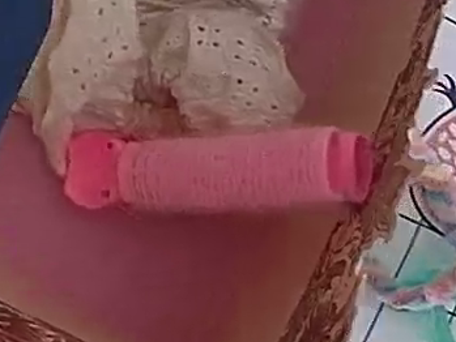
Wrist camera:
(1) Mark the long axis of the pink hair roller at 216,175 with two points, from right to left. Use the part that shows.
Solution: 374,167 and 58,172
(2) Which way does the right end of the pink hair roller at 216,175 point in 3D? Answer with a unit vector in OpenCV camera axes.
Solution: x=0.73, y=-0.03, z=-0.69
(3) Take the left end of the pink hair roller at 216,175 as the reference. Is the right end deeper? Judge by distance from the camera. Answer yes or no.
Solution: no
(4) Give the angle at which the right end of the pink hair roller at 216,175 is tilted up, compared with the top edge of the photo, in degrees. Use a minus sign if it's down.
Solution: 1
